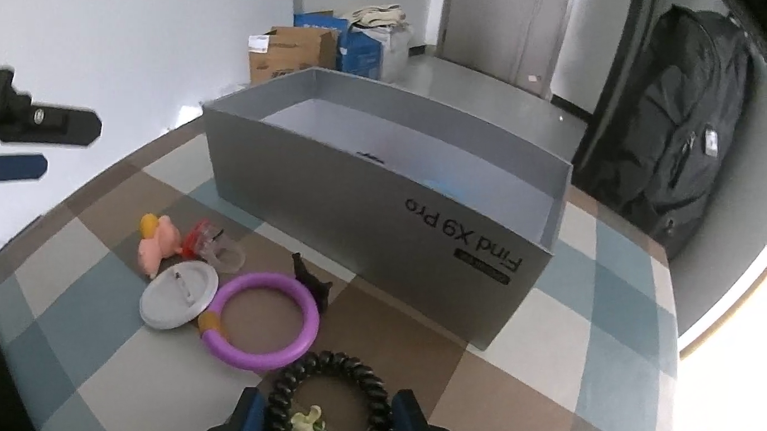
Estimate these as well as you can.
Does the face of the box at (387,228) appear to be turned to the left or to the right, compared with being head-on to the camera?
left
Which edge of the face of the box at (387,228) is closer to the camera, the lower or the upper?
upper
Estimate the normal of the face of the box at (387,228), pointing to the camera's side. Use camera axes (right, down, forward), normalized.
(-0.52, 0.46, -0.72)
